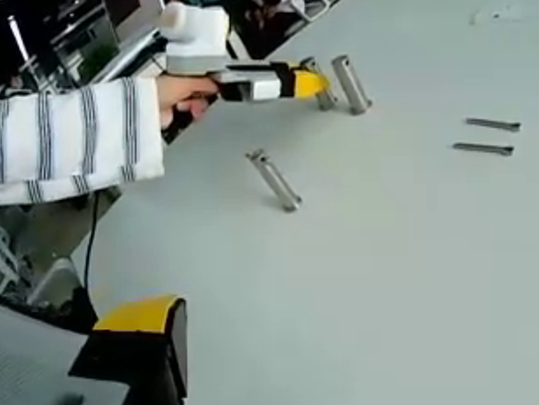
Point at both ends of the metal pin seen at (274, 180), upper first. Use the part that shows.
(253, 150) and (296, 209)
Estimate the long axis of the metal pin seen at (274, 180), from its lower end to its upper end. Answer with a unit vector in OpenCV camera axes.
[-0.52, -0.65, -0.55]
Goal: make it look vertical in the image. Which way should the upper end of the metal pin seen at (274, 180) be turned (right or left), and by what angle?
turn it 36 degrees right
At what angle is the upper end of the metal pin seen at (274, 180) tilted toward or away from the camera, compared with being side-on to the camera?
31 degrees toward
